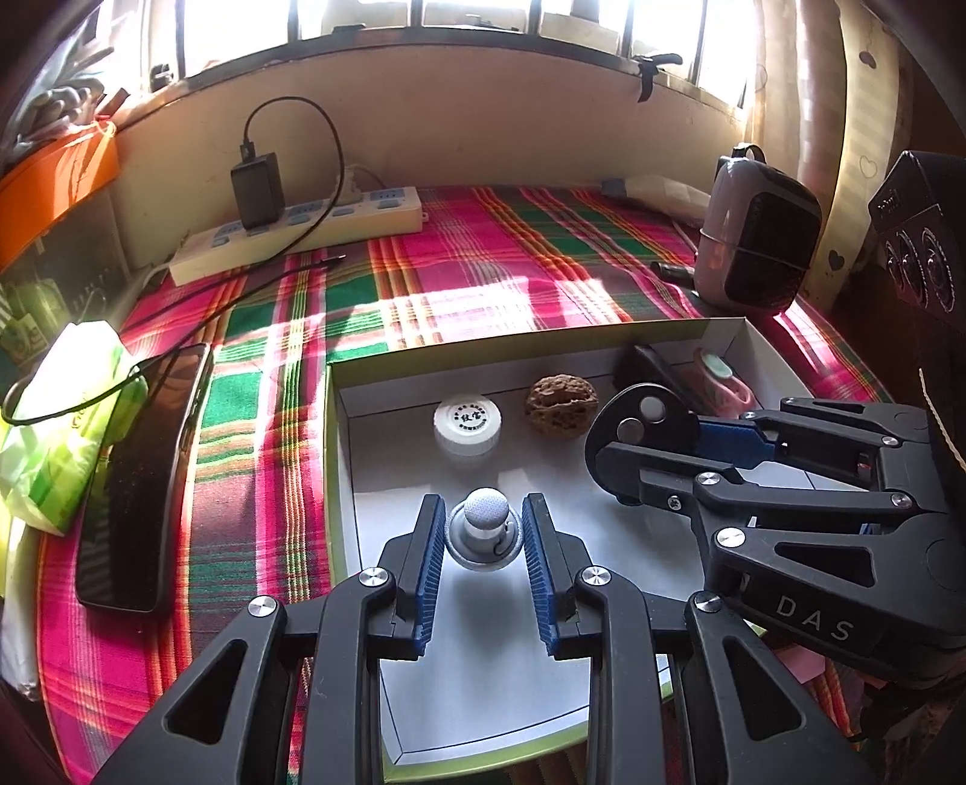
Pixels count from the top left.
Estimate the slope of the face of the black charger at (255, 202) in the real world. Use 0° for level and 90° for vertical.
88 deg
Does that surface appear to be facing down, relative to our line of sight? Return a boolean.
True
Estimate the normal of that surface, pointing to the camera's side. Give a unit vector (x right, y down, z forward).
(0.31, 0.73, -0.61)
